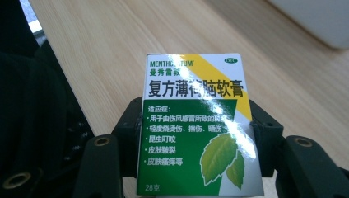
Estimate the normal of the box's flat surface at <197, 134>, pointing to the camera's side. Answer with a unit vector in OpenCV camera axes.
x=-0.01, y=-0.42, z=-0.91
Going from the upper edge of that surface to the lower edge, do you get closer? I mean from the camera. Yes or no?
yes
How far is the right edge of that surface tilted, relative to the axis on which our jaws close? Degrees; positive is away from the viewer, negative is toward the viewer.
-1
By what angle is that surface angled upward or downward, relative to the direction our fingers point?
43 degrees upward
